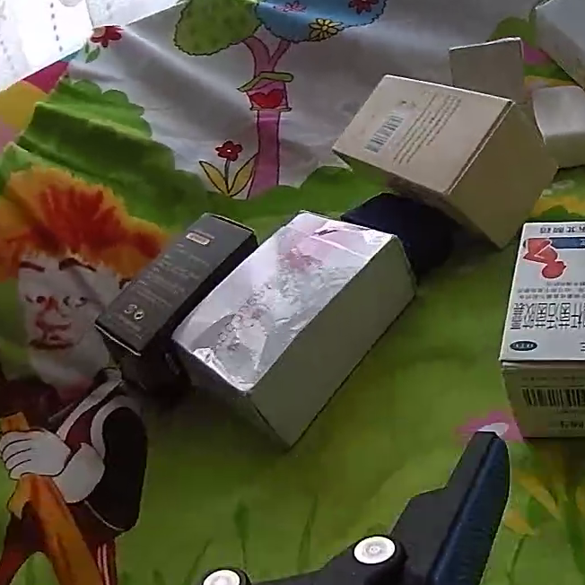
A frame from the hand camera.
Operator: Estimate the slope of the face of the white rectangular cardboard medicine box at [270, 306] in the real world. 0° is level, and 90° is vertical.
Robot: 1 degree
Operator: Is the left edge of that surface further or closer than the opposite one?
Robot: further
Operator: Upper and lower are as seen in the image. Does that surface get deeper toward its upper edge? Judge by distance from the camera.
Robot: yes
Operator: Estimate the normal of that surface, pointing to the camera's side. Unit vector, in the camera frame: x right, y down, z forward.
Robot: x=-0.40, y=-0.72, z=-0.57
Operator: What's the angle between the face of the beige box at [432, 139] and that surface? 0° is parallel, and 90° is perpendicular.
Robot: 28 degrees
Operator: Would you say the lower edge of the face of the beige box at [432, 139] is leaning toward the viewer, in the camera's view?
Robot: yes
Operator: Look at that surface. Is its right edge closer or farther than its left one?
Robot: closer
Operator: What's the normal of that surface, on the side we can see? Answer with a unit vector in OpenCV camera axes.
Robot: x=-0.73, y=-0.37, z=-0.57
